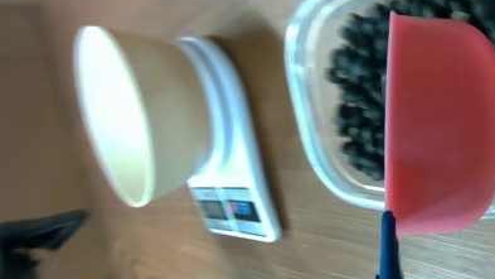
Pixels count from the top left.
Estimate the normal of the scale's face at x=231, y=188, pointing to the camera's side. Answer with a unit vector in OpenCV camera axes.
[-0.83, 0.31, -0.47]
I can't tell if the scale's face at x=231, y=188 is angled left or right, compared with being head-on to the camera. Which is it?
left
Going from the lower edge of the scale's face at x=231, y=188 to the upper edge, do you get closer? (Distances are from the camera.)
yep
